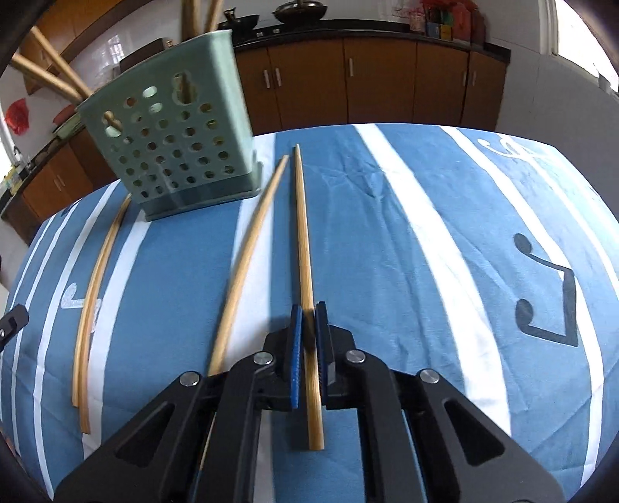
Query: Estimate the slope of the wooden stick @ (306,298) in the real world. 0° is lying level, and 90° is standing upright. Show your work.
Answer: Ends: upper (297,144); lower (317,450)
Axis, lower to upper (right, down, forward): (-0.06, -0.78, 0.62)
Up: (-0.10, -0.61, -0.79)
Result: 0 degrees.
